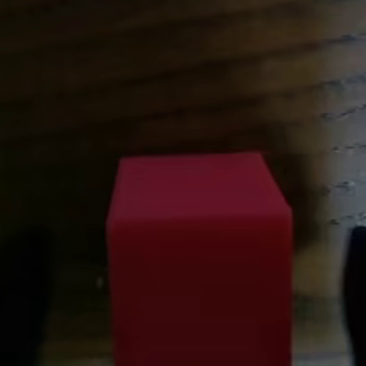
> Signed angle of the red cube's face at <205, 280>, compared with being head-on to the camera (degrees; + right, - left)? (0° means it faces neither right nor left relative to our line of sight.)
4
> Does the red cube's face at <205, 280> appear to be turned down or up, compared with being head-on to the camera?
Down.
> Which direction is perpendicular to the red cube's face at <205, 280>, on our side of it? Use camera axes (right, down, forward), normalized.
[0.02, 0.30, -0.95]
